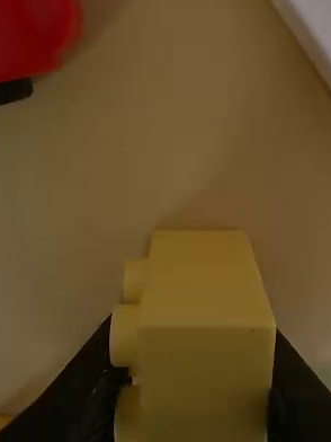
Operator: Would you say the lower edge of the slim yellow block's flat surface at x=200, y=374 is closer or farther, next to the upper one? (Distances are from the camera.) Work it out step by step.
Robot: Normal (right, down, forward): (-0.05, 0.35, -0.94)
Result: farther
